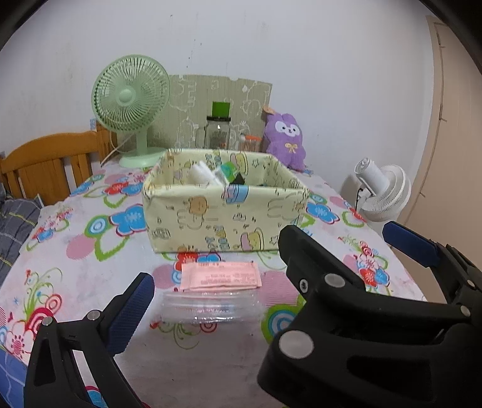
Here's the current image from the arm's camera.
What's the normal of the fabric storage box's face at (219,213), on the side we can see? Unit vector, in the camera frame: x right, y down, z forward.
(0.21, 0.54, -0.82)
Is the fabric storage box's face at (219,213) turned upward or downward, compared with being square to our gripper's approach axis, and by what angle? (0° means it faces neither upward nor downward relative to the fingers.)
22° down.
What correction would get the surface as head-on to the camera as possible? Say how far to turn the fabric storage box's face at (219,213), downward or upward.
Turn it 35° up.
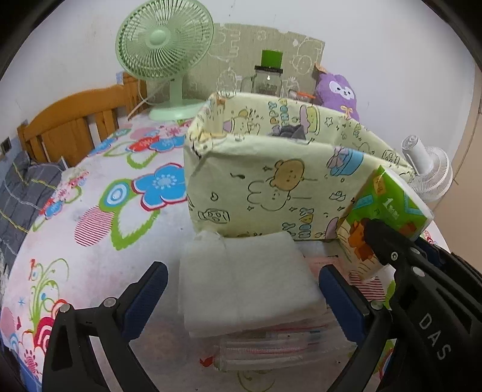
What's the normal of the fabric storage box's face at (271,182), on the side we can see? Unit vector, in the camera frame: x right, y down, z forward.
(0.07, 0.68, -0.73)
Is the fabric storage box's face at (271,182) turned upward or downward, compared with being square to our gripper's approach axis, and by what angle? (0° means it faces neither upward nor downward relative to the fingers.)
33° down.
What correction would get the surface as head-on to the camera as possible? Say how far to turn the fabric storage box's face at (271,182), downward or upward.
Turn it 40° up.
